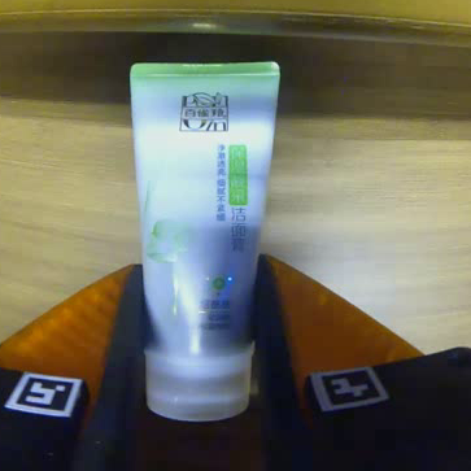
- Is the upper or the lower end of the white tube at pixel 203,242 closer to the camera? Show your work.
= Ends: lower 195,420; upper 209,61
Axis, upper to lower (right, down, forward): x=-0.04, y=0.96, z=0.29
Result: upper
